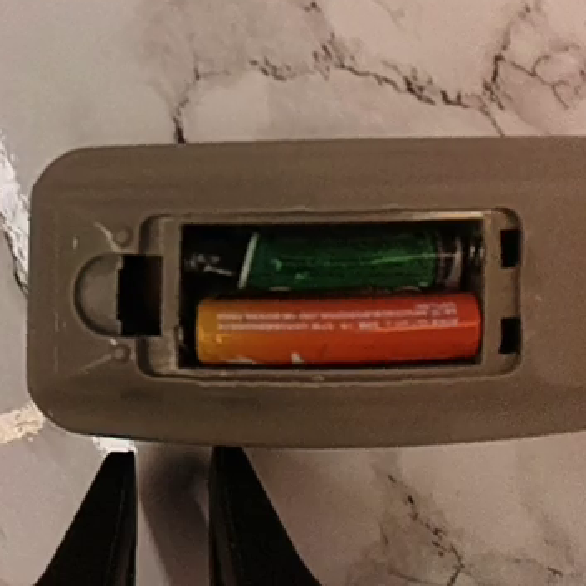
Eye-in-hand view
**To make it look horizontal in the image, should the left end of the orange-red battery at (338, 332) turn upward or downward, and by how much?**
Turn it up by 3 degrees

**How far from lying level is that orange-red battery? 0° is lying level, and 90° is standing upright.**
1 degree

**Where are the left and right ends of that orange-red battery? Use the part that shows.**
(196, 335) and (480, 322)

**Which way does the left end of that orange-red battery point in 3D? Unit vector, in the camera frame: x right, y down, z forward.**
(-1.00, 0.03, -0.02)

